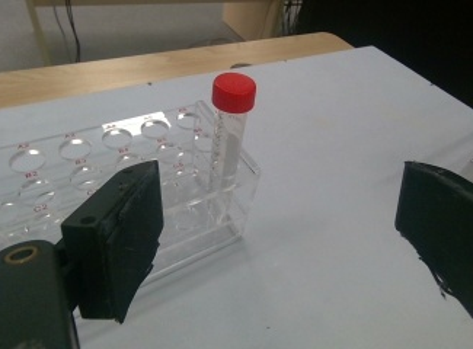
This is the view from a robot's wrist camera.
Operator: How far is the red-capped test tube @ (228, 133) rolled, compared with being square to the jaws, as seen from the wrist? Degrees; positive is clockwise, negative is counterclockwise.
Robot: 8
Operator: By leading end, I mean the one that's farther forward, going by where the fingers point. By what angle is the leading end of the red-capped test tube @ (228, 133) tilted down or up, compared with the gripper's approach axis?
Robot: 59° down
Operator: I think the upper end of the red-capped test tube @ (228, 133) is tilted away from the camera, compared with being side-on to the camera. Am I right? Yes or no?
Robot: no
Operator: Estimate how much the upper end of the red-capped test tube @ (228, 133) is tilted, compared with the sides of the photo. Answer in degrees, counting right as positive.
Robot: 6
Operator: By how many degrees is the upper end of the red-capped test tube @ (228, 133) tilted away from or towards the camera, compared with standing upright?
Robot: 2° towards the camera
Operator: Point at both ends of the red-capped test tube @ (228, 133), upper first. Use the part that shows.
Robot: (235, 73) and (222, 190)
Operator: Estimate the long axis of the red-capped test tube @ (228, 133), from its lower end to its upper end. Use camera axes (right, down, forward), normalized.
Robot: [0.10, -0.65, -0.75]
